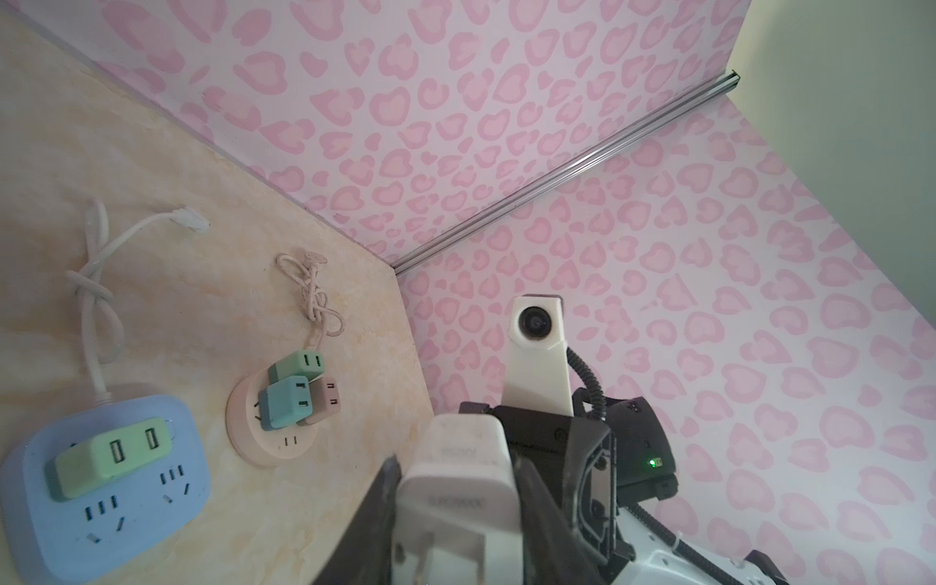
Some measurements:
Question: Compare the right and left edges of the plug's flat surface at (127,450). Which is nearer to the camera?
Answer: left

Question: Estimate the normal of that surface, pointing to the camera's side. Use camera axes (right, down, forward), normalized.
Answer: (0.88, -0.42, -0.22)

